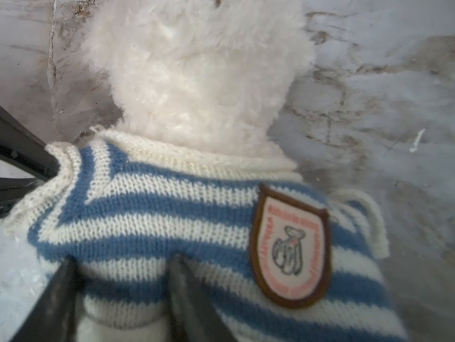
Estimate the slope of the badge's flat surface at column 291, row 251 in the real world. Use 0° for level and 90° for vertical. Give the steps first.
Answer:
Normal (right, down, forward): x=0.37, y=-0.27, z=-0.89
Up: x=0.18, y=-0.20, z=-0.96
Result: 12°.
